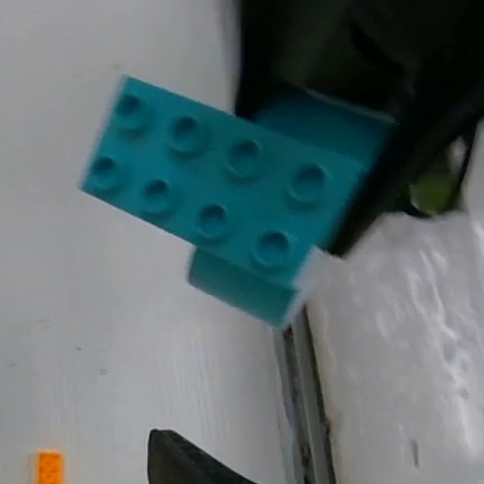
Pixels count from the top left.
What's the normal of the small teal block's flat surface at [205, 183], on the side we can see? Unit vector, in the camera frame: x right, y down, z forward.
x=-0.20, y=0.00, z=-0.98
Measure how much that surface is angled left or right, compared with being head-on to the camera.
15 degrees left
